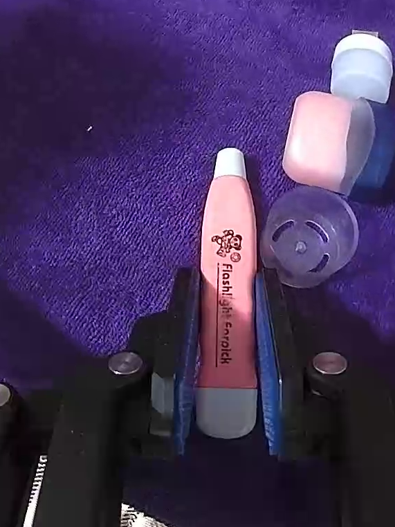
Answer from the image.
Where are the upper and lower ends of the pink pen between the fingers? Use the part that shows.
(230, 148) and (226, 439)

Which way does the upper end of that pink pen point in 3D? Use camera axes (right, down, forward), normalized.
x=0.04, y=-0.95, z=0.31

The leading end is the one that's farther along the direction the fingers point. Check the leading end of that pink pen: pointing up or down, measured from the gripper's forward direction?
Up

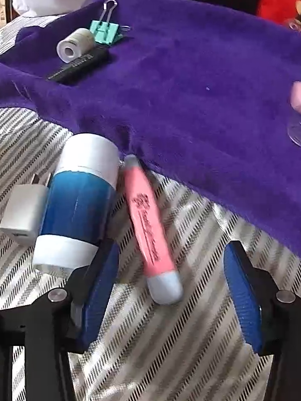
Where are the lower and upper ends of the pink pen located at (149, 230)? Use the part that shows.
(170, 303) and (129, 155)

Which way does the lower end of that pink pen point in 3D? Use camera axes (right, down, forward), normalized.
x=0.24, y=0.85, z=-0.46

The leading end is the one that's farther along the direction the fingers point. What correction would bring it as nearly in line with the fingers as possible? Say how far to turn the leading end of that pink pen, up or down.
Turn it 43 deg down

